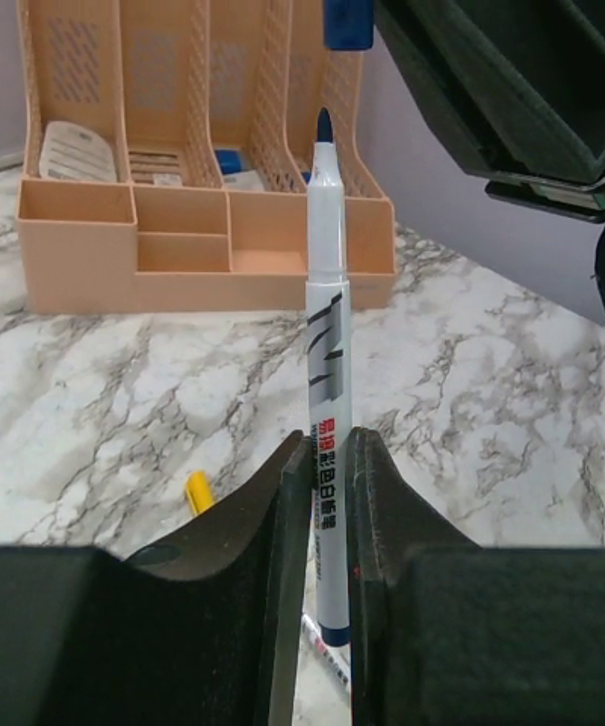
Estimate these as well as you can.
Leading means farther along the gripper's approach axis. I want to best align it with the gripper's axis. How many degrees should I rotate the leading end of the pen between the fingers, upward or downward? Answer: turn it 49 deg downward
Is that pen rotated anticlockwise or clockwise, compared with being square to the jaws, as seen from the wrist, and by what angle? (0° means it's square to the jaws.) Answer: 0 deg
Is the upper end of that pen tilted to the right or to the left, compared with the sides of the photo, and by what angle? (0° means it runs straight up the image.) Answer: 0 deg
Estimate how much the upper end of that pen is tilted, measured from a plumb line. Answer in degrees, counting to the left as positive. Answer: 19
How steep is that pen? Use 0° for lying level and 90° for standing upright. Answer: 54 deg
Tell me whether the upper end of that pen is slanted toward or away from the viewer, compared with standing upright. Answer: away from the viewer
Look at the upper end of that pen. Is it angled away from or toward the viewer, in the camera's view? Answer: toward the viewer
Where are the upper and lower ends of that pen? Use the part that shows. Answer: (327, 109) and (331, 646)
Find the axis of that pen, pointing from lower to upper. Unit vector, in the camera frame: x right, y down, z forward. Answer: [-0.01, -0.99, -0.14]
